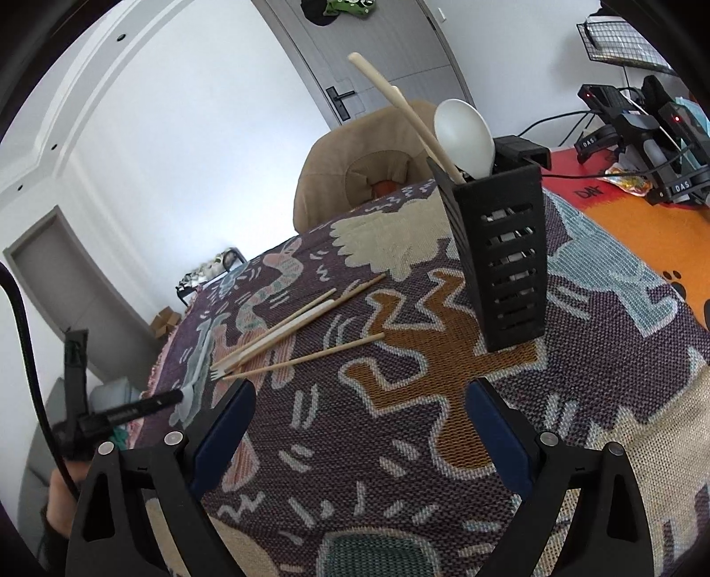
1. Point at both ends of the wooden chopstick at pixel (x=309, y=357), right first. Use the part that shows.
(x=385, y=334) and (x=233, y=378)
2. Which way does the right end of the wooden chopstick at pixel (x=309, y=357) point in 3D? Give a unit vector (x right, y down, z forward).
(0.91, -0.33, -0.24)
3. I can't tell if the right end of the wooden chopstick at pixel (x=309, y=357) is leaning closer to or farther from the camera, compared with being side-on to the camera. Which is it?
Closer
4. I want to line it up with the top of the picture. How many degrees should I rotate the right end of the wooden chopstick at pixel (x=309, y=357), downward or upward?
Turn it 16 deg down
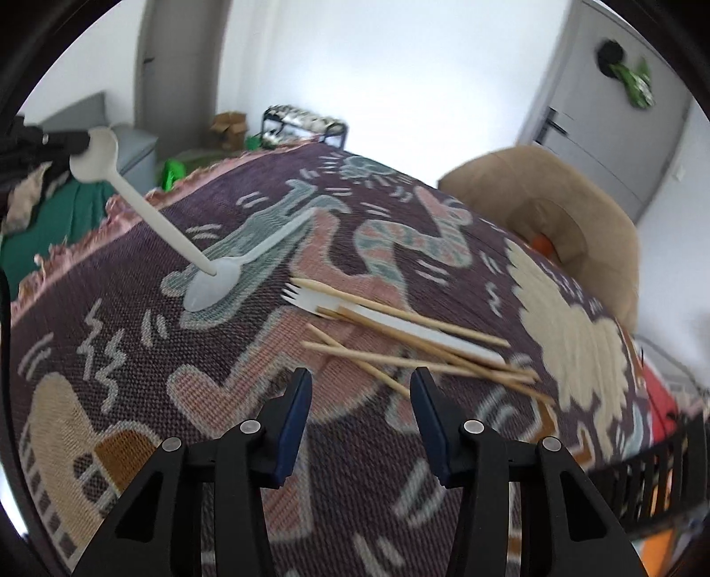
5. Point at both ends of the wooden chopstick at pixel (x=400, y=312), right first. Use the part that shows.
(x=509, y=346) and (x=290, y=279)
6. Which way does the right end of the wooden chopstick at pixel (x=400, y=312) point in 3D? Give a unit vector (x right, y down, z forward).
(0.95, 0.29, 0.09)
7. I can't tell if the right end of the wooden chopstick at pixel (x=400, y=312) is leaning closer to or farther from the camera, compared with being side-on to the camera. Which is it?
Farther
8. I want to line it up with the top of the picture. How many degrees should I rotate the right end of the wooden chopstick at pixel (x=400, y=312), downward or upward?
Turn it 17 deg up
